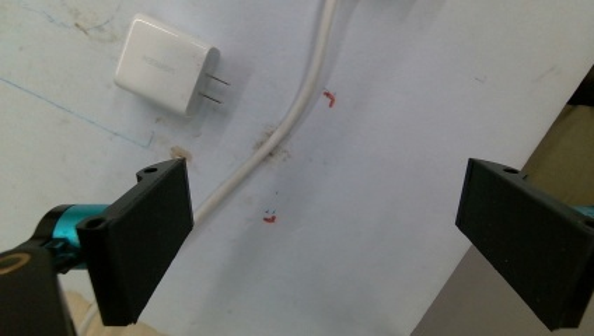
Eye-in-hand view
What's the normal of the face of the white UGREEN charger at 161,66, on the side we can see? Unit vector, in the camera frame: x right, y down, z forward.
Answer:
[-0.04, 0.21, -0.98]
